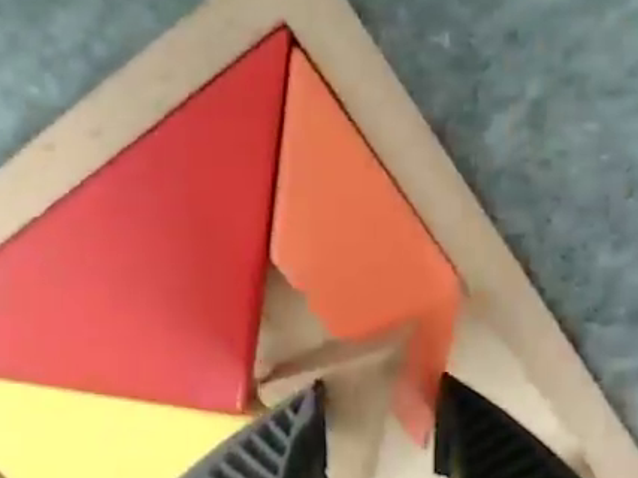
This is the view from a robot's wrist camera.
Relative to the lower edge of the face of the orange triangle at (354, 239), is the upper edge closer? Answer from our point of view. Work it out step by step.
Normal (right, down, forward): (-0.08, 0.27, -0.96)
Result: yes
